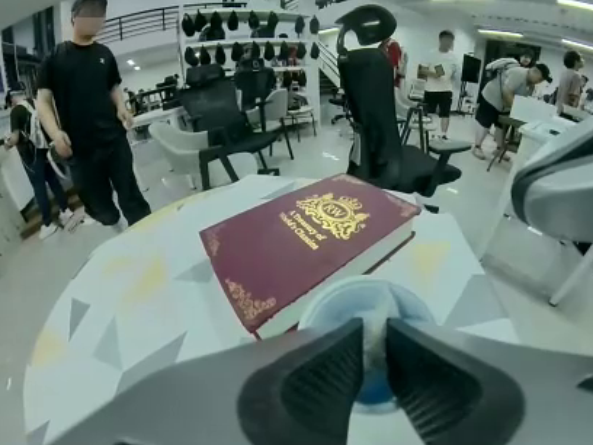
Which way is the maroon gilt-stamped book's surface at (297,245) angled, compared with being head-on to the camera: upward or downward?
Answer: up
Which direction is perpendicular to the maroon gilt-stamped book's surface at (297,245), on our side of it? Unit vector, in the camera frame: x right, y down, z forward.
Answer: [-0.15, -0.78, -0.60]
